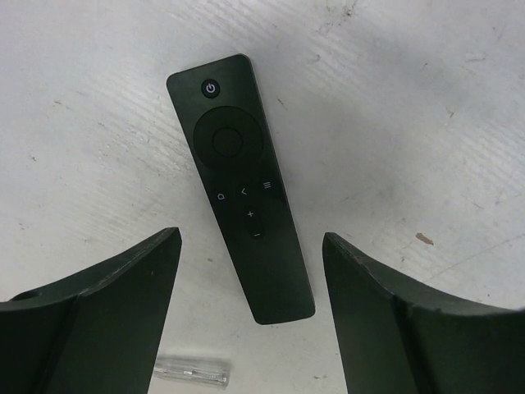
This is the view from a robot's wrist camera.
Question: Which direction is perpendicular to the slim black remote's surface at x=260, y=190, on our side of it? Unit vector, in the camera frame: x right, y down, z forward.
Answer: (-0.02, 0.42, -0.91)

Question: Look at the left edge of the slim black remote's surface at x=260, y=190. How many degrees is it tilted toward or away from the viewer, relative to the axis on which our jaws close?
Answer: Away by 1 degree.

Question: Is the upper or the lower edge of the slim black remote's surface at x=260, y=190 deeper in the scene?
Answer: Lower.

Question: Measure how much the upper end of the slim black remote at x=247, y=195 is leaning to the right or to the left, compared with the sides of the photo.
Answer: Left by 18 degrees.

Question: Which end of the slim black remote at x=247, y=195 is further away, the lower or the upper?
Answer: Lower.

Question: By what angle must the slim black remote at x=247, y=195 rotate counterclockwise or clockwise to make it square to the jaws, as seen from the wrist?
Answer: Turn it CW by 17 degrees.

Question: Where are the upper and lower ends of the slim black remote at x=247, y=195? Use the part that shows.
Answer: x=205, y=64 and x=289, y=323

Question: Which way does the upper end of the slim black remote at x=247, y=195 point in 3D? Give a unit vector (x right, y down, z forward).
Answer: (-0.27, -0.88, -0.39)

